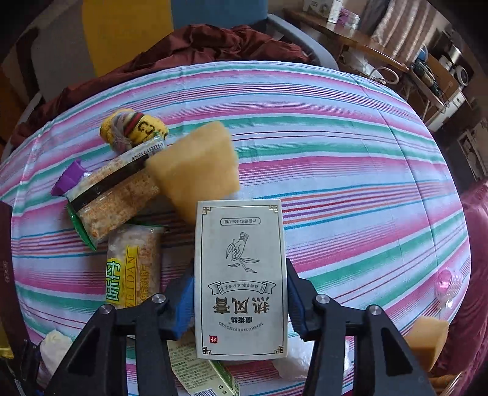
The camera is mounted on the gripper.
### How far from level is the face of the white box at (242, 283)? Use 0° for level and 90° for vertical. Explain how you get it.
Normal (right, down, forward): (-0.01, -0.42, -0.91)
Up: (0.07, -0.38, -0.92)
Result: 5°

